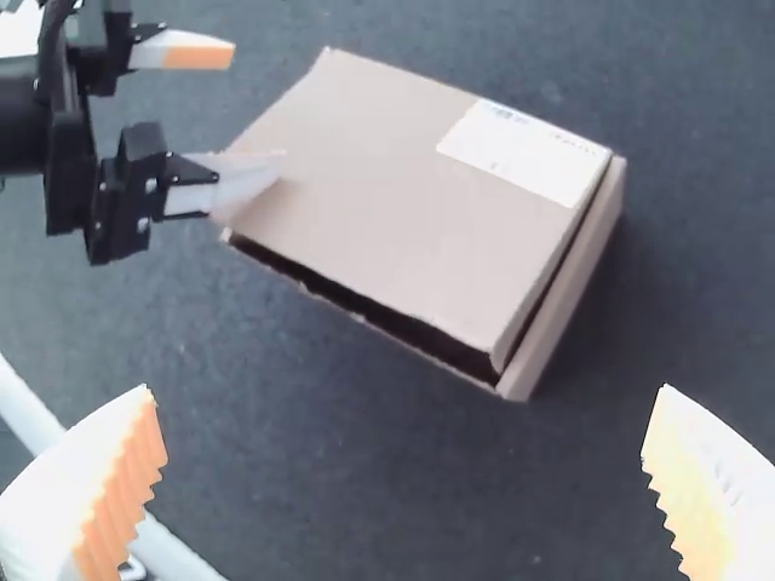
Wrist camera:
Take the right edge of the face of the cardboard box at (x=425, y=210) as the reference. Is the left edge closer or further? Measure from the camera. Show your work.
Normal (right, down, forward): [-0.20, -0.44, -0.87]
Result: further

